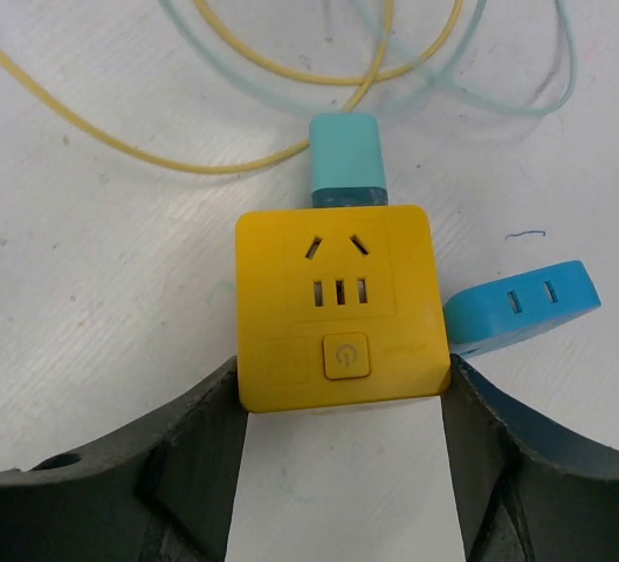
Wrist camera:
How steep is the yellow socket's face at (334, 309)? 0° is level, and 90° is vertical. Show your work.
Normal (right, down, forward): [-0.01, -0.34, -0.94]
Up: [0.16, 0.01, -0.99]
Result: 23°
